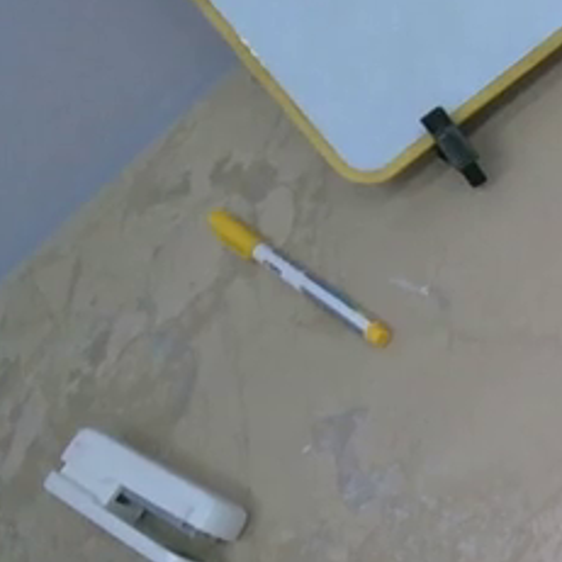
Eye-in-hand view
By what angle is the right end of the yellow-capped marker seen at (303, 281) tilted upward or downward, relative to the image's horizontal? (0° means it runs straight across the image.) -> 35 degrees down.
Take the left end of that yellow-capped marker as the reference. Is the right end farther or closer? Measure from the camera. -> Closer.
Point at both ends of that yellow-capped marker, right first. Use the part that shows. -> (390, 341) and (208, 215)
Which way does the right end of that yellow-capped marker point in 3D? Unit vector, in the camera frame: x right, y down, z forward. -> (0.55, 0.40, -0.73)
